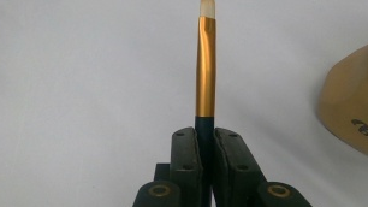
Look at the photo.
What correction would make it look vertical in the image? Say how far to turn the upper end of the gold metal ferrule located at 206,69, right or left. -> Turn it left by 1°
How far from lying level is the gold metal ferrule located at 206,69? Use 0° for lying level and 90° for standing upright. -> 23°
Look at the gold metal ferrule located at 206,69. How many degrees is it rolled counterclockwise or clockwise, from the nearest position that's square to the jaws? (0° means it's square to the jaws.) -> 0°
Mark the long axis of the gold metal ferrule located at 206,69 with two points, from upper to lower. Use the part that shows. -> 207,17 and 205,116
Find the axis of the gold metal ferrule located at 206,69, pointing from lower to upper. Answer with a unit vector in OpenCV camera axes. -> x=0.00, y=-1.00, z=-0.01
